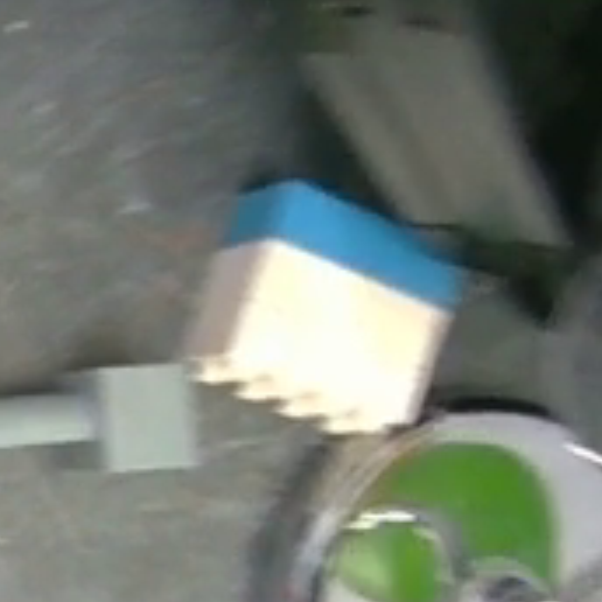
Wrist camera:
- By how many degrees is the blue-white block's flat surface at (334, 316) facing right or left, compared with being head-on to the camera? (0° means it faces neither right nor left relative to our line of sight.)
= 31 degrees right
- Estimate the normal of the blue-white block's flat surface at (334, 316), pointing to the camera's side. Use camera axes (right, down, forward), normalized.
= [0.50, -0.04, -0.86]
